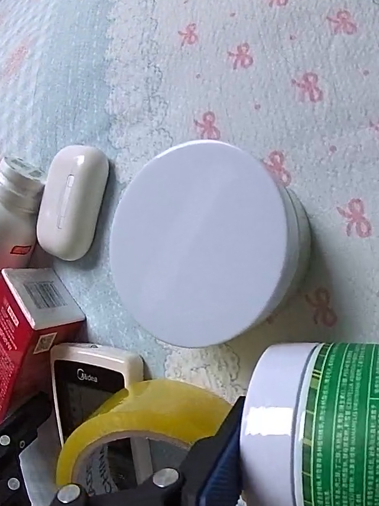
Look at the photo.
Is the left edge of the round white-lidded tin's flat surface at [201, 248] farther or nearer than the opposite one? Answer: farther
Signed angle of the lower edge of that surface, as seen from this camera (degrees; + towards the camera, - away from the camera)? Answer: 3
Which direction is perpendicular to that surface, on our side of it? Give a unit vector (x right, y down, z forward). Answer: (-0.48, -0.04, -0.87)
